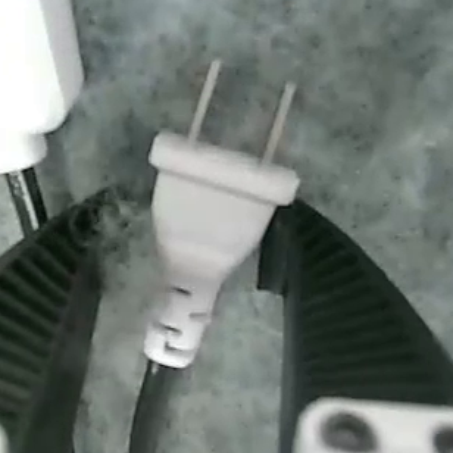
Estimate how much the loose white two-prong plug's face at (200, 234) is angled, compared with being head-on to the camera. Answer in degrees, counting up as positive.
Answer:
-18
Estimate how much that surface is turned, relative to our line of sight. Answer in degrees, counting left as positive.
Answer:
2
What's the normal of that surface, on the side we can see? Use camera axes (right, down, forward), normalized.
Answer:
x=0.00, y=0.30, z=-0.96
